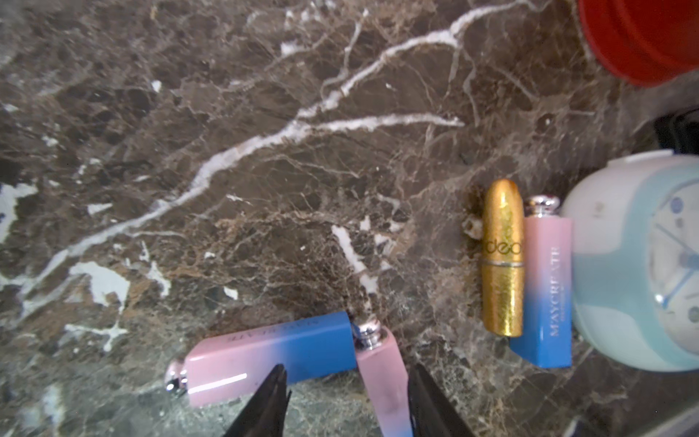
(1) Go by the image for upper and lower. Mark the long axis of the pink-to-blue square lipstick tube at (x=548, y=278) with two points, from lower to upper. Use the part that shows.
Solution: (x=549, y=369) and (x=546, y=195)
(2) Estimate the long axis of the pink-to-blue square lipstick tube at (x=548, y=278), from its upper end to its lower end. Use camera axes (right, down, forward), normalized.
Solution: [0.00, 1.00, -0.02]
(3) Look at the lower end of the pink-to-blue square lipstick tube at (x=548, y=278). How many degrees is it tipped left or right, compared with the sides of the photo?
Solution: Right by 1 deg.
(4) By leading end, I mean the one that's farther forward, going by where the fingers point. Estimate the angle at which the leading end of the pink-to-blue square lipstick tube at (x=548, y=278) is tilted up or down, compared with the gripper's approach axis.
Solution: Up by 63 deg.
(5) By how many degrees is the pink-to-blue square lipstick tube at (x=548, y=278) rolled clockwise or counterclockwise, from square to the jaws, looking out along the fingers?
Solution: Counterclockwise by 1 deg.
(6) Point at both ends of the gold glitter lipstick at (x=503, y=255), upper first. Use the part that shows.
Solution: (x=507, y=179) and (x=498, y=334)
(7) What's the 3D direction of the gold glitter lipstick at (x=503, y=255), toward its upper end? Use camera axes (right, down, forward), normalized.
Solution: [0.07, -1.00, 0.02]
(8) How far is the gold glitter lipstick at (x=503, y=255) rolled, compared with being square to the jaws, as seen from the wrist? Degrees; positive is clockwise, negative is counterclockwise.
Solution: 4
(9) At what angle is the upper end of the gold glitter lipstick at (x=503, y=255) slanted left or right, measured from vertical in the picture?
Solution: Right by 3 deg.
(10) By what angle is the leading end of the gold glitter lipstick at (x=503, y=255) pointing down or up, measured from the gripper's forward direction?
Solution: Up by 62 deg.
